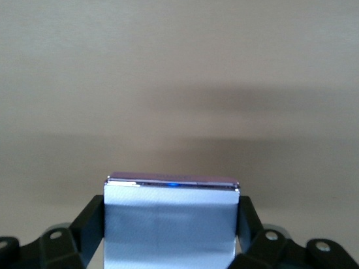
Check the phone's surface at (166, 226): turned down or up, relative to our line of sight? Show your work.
Normal (right, down, forward): (-0.04, 0.21, -0.98)
Result: Down.
